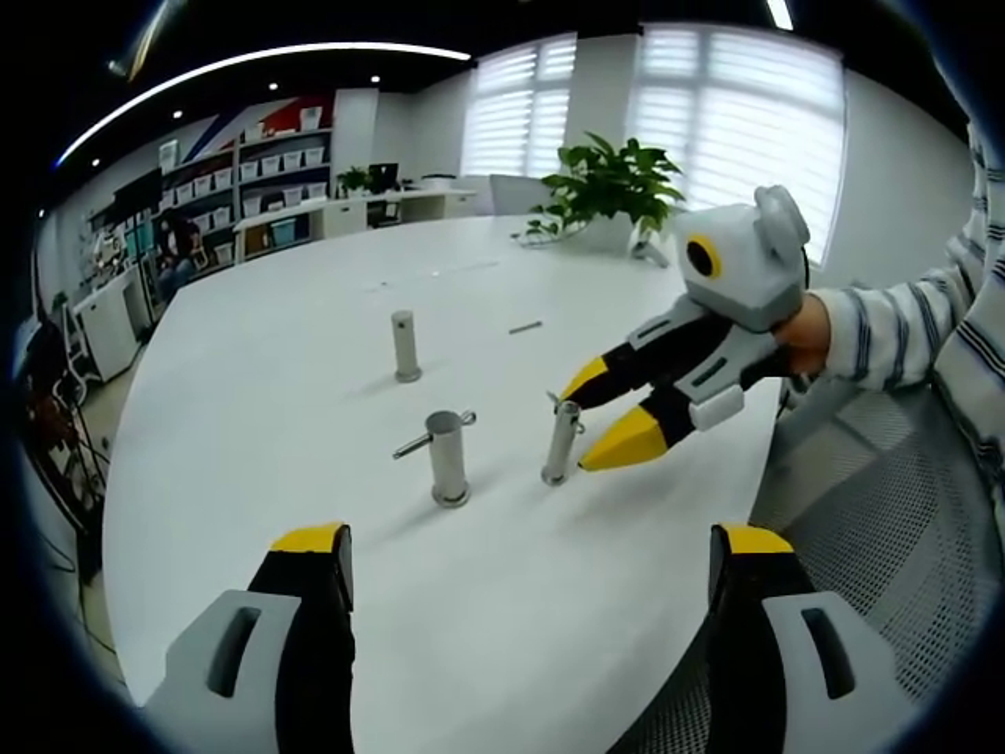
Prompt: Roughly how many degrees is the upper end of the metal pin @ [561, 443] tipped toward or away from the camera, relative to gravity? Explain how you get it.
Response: Ends: upper [571, 401]; lower [551, 485]
Axis, lower to upper (right, down, forward): (0.06, -0.83, -0.55)
Up: (0.06, -0.82, -0.57)
Result: away from the camera by 1°

